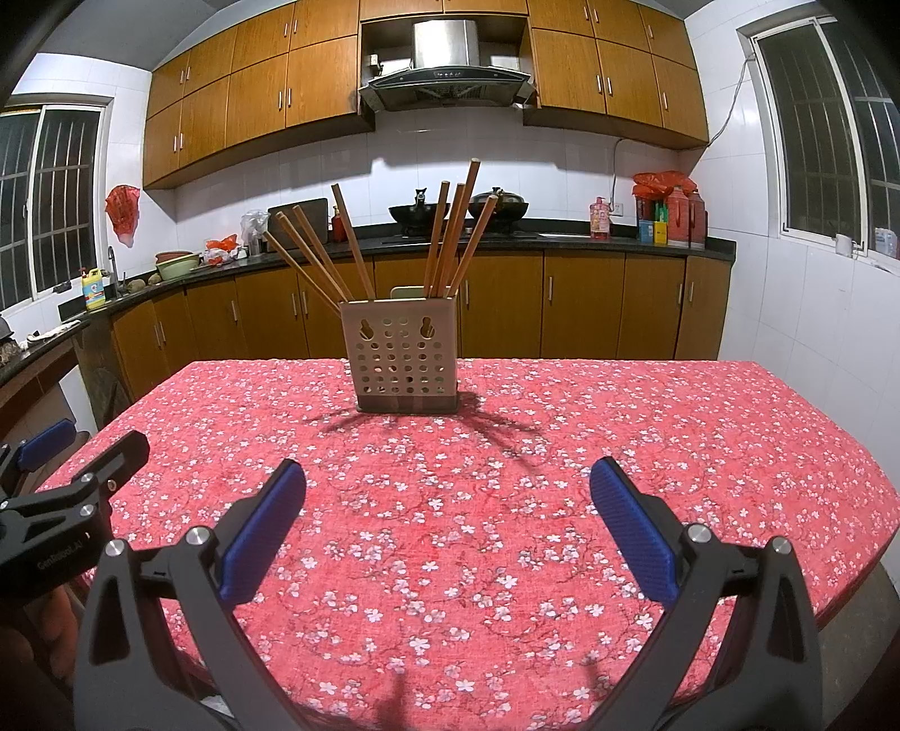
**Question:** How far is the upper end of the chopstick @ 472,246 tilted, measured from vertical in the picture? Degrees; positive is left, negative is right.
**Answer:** -23

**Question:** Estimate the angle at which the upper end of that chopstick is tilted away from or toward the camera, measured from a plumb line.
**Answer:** toward by 20 degrees

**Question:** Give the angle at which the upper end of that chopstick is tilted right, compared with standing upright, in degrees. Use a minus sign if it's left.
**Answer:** 23

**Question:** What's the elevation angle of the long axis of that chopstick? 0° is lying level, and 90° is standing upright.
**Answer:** 61 degrees

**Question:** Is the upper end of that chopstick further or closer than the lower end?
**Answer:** closer

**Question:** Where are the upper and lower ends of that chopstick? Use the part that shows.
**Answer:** 494,194 and 449,298

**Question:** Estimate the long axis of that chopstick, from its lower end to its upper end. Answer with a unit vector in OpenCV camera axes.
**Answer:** x=0.33, y=-0.67, z=-0.67

